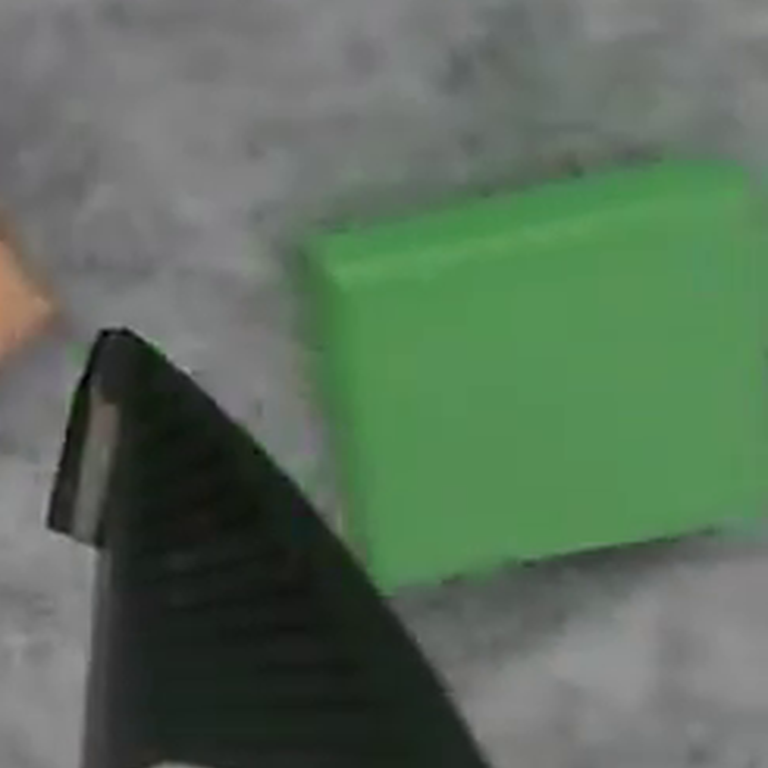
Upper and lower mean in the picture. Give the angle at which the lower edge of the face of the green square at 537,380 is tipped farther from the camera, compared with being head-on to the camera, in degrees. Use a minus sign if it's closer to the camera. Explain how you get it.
Normal (right, down, forward): (0.33, 0.50, -0.80)
Result: 33
